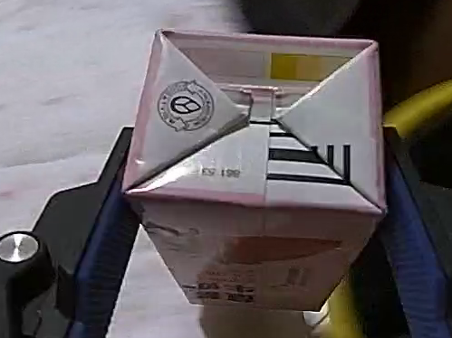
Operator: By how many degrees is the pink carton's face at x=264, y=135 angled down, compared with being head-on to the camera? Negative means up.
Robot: -27
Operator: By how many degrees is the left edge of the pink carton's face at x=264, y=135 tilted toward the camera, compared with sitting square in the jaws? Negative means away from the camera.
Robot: 0
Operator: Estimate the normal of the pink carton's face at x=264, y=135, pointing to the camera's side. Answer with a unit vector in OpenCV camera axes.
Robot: [-0.05, -0.40, -0.91]
